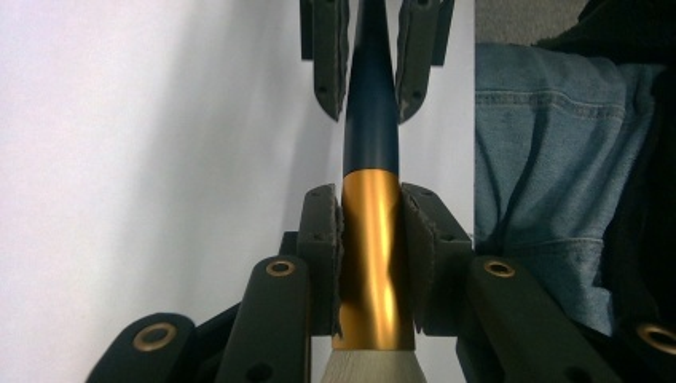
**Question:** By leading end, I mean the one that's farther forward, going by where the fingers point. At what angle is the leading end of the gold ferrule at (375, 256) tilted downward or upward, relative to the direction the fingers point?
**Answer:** 49 degrees upward

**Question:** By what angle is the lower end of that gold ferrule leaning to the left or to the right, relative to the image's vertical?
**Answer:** 0 degrees

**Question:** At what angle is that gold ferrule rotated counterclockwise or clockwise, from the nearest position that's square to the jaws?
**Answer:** 3 degrees clockwise

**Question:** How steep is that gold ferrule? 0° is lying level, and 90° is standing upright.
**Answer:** 10 degrees

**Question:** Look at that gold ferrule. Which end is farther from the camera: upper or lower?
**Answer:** the upper end

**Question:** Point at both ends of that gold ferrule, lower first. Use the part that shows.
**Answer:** (375, 349) and (375, 169)

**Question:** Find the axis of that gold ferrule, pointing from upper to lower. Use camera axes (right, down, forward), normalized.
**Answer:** (-0.04, 0.92, -0.40)

